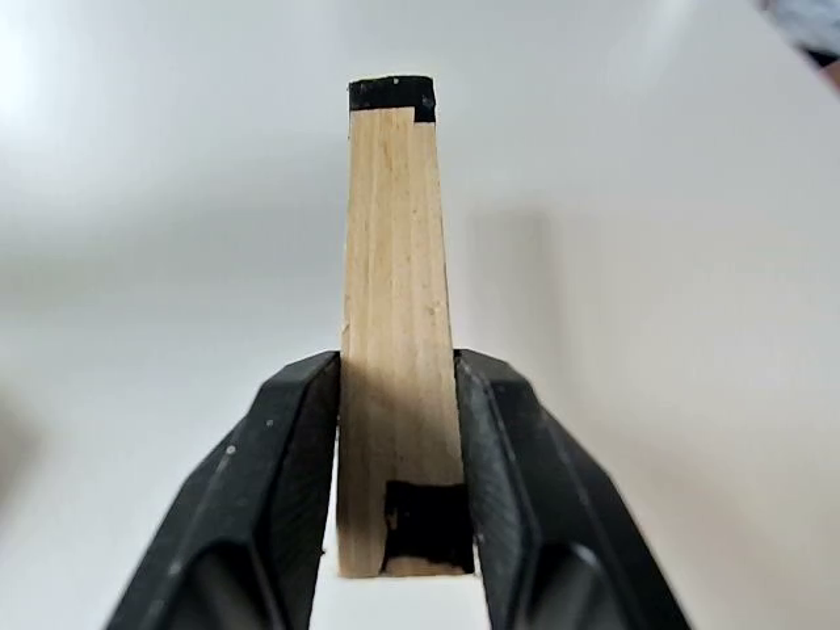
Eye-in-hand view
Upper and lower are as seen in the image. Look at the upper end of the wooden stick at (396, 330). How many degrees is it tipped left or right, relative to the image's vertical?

1 deg right

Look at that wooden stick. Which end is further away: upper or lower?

The upper end

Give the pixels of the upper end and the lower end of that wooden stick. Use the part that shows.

(399, 76) and (392, 576)

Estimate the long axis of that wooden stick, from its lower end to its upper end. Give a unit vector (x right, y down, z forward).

x=-0.01, y=-0.91, z=0.42

